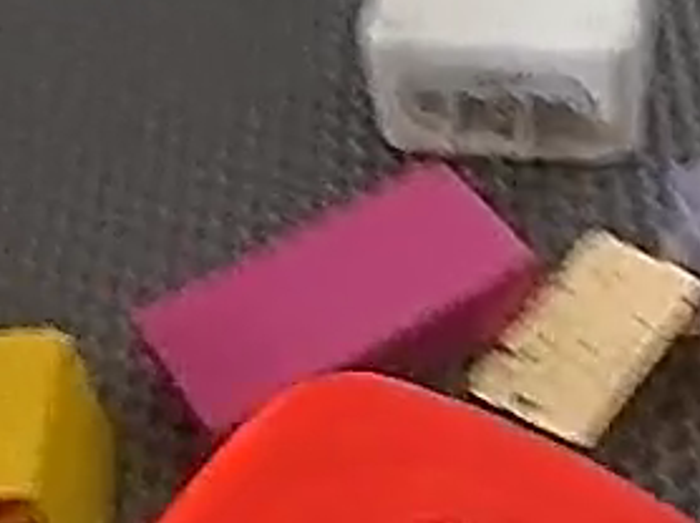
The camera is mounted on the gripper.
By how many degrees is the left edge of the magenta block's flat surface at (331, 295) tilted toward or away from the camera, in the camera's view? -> Away from the camera by 11 degrees.
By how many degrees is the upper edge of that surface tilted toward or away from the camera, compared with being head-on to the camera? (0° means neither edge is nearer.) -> Away from the camera by 40 degrees.
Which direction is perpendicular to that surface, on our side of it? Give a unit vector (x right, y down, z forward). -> [-0.14, -0.65, -0.75]
